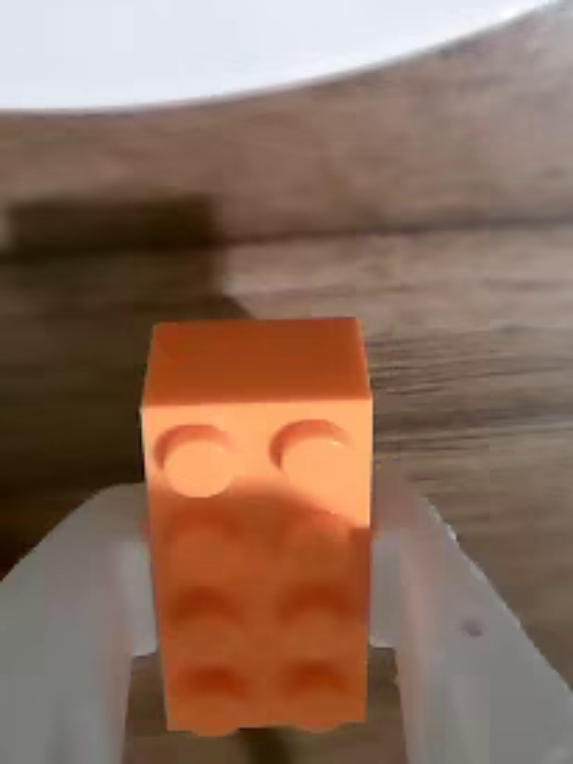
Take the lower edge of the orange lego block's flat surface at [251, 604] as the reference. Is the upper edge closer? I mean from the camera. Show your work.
Normal (right, down, forward): x=0.07, y=0.55, z=-0.84
Result: Yes
